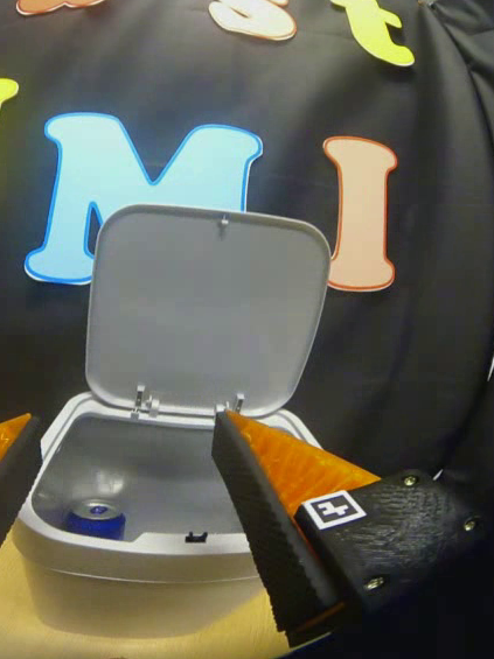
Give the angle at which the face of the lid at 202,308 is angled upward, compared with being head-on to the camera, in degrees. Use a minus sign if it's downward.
-17

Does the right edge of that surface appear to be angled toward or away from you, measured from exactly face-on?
away from me

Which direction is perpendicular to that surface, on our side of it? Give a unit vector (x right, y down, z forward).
x=0.27, y=0.35, z=-0.90

